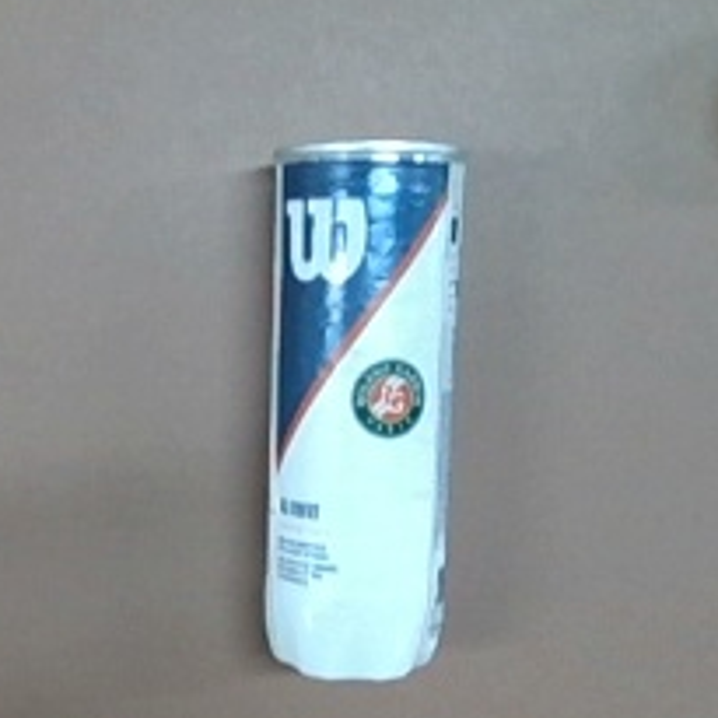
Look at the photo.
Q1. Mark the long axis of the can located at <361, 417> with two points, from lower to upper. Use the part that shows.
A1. <351, 679> and <371, 141>

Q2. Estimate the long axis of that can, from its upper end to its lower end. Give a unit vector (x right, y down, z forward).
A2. [-0.03, 1.00, 0.09]

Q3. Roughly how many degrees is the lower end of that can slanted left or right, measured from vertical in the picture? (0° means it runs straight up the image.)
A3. 2° left.

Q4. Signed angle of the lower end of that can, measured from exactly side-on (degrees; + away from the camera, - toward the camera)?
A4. 8

